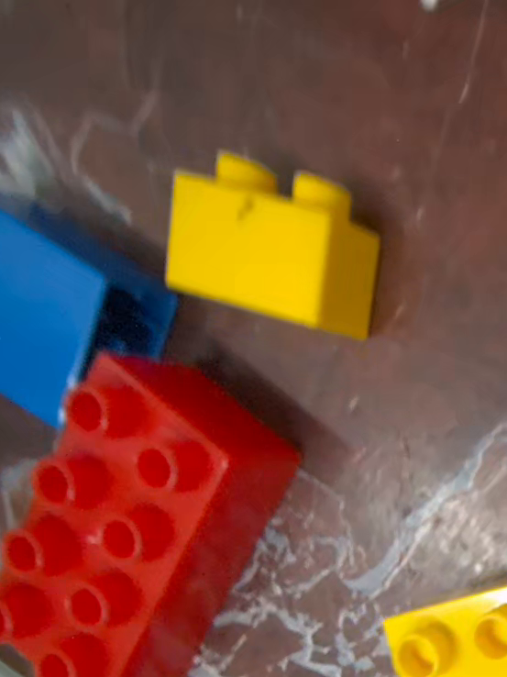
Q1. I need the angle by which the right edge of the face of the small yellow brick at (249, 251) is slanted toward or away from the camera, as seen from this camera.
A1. 41° toward

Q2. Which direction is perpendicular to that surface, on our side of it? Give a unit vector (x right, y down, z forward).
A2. (-0.66, -0.08, -0.75)

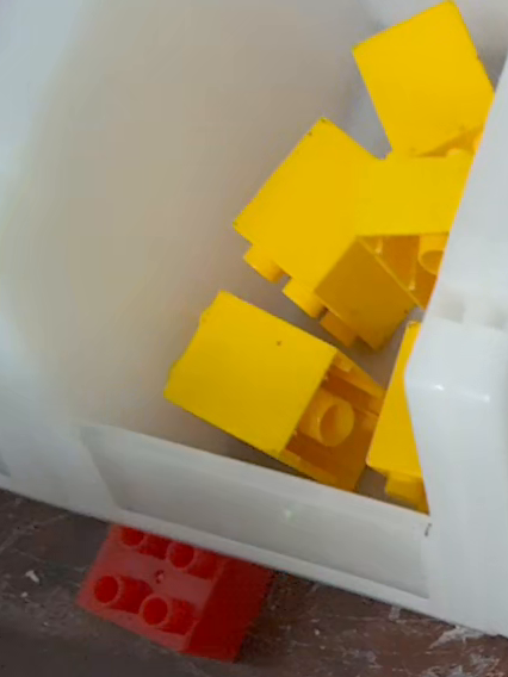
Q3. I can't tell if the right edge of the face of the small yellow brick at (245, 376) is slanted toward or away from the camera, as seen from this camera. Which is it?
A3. Toward

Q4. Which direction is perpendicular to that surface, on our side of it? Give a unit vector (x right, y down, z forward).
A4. (-0.57, -0.40, -0.72)

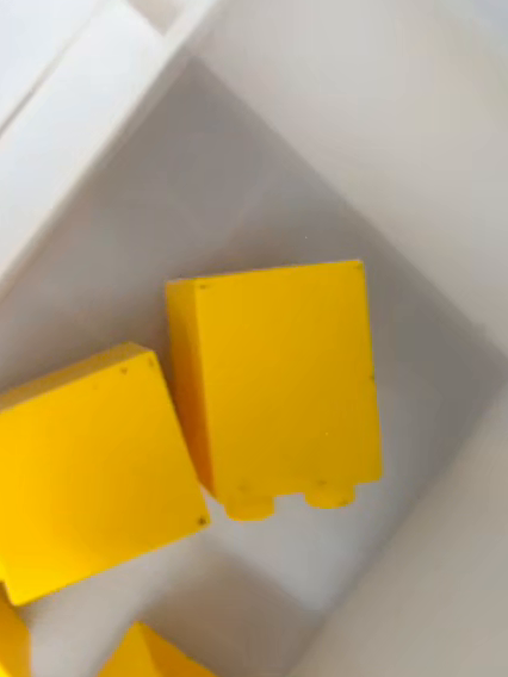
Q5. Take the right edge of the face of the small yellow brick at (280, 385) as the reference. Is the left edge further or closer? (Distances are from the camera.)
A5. Closer

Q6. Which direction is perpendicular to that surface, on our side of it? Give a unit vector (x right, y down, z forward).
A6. (0.27, 0.07, -0.96)

